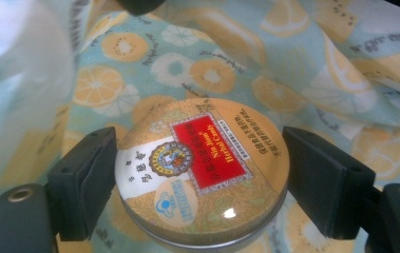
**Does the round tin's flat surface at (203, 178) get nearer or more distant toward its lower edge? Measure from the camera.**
Nearer.

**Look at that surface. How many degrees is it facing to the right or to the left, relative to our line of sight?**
Left by 2 deg.

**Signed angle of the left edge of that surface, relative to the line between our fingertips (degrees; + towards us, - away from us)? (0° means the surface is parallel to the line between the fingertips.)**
-8

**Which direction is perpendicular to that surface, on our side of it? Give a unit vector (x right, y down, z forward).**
[-0.05, -0.65, -0.76]

